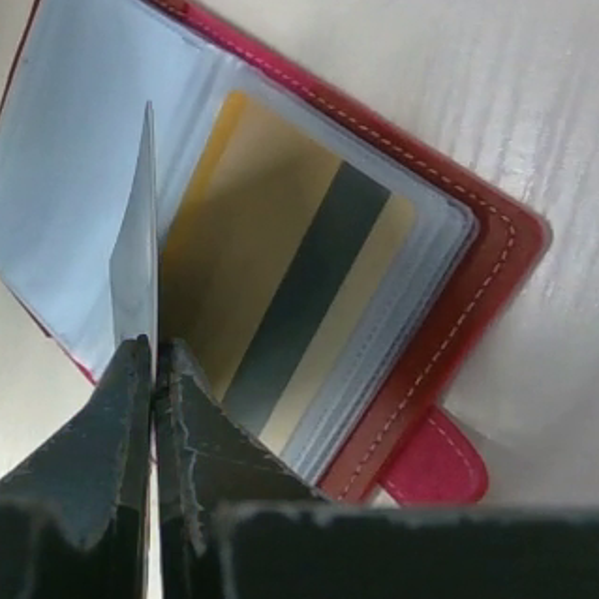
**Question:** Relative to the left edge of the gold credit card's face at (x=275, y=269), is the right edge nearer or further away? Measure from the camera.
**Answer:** nearer

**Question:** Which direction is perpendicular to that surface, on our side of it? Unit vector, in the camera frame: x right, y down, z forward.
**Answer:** x=-0.57, y=0.07, z=-0.82

